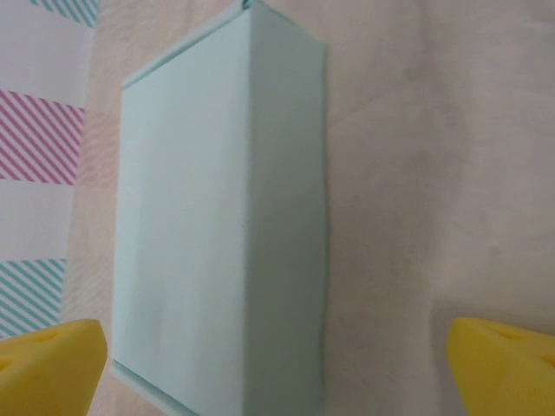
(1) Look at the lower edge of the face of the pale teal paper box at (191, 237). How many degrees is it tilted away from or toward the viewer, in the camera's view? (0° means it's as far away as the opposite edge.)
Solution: 0 degrees
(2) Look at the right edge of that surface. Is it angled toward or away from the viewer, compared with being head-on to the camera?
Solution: toward the viewer
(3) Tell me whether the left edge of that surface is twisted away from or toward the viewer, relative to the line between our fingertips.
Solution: away from the viewer
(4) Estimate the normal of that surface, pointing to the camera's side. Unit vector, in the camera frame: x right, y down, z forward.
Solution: x=-0.66, y=-0.05, z=-0.75
